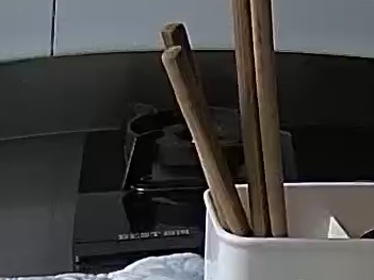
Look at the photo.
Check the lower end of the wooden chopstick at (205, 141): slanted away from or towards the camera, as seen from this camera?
away
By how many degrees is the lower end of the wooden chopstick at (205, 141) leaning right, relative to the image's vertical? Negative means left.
19
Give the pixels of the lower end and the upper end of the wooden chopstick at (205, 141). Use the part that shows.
(239, 237) and (172, 46)
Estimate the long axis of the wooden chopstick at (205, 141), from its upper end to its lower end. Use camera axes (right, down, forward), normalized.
x=0.30, y=0.77, z=0.57
